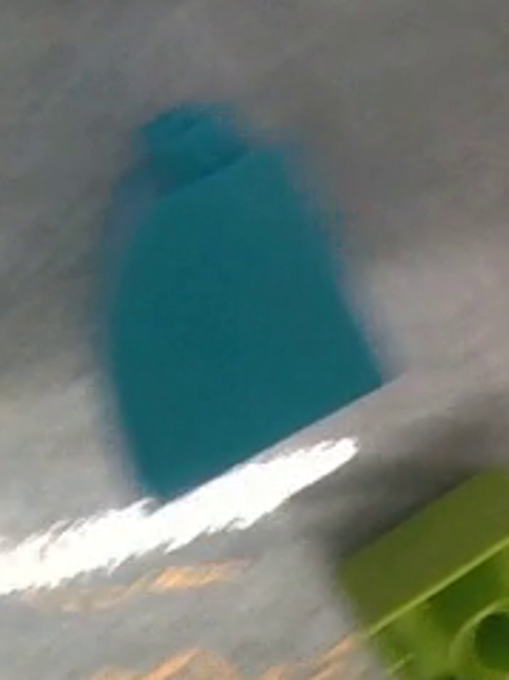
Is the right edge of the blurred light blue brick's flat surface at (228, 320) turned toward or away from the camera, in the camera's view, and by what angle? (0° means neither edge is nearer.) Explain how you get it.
Normal (right, down, forward): [0.19, 0.22, -0.96]
Result: Away from the camera by 10°
